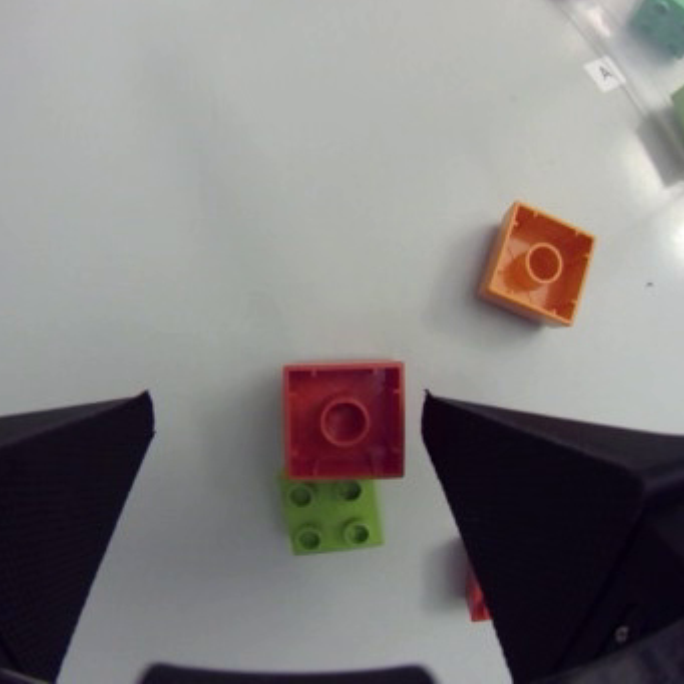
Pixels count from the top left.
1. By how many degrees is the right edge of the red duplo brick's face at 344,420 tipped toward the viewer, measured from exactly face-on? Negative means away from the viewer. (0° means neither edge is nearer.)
-3
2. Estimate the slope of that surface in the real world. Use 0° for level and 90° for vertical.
9 degrees
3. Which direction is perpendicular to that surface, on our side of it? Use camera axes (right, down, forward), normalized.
[0.05, -0.02, -1.00]
